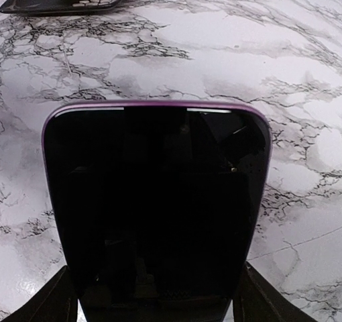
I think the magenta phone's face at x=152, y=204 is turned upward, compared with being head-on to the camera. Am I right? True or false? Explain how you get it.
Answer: Normal (right, down, forward): (0.08, 0.23, -0.97)
Result: false
